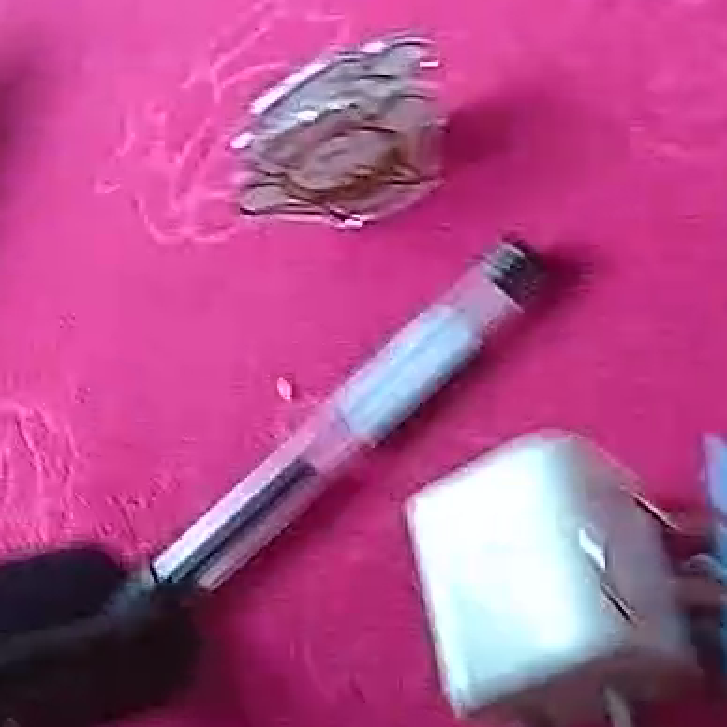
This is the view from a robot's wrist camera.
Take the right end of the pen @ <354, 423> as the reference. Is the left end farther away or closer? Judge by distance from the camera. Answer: Farther away
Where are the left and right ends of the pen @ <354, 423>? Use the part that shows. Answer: <169, 595> and <540, 252>
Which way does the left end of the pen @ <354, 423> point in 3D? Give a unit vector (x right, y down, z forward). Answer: (-0.72, 0.67, 0.18)
